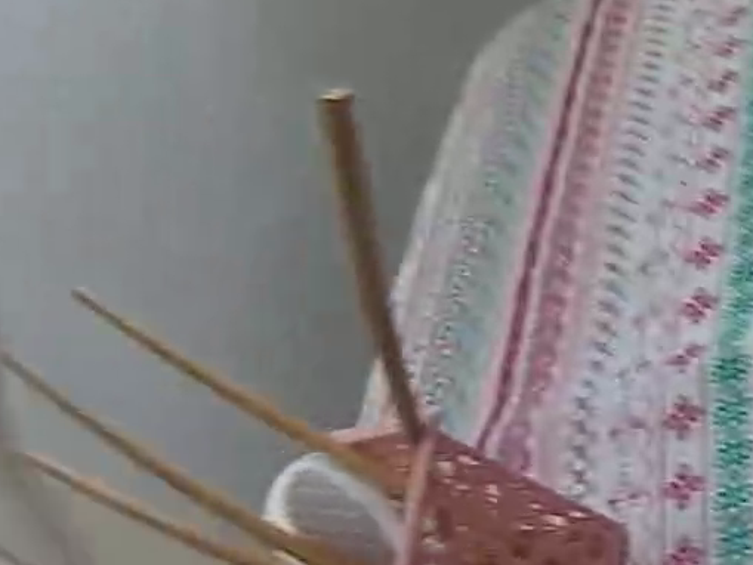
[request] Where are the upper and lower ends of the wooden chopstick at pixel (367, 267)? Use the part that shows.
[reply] (335, 89) and (416, 442)
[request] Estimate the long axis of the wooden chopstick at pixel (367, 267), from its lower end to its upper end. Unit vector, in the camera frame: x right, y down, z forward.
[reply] [-0.23, -0.84, -0.48]
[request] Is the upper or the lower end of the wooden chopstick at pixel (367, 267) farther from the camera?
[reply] lower
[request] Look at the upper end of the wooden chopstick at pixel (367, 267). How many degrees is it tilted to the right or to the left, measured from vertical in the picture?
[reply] 13° left
